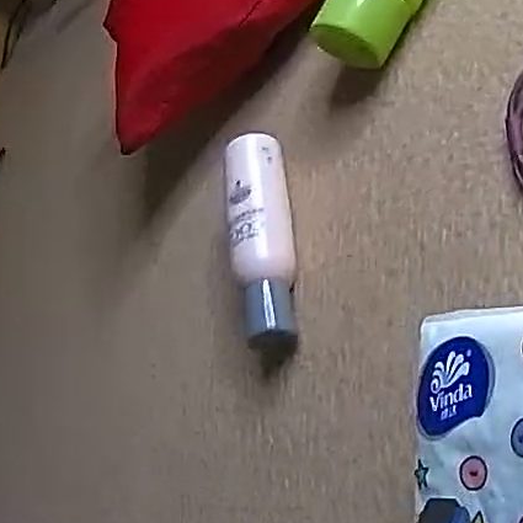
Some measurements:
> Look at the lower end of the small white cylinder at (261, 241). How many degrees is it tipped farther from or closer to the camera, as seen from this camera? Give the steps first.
Ends: lower (275, 349); upper (252, 132)
Axis, upper to lower (right, down, forward): [0.11, 0.88, -0.46]
Result: 30° closer to the camera.
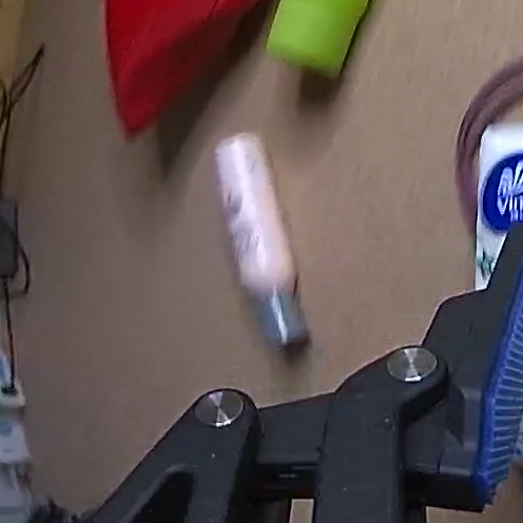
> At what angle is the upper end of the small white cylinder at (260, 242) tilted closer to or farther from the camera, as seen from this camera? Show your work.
Ends: upper (236, 134); lower (292, 347)
Axis, lower to upper (right, down, forward): [-0.24, -0.95, 0.18]
Result: 12° farther from the camera.
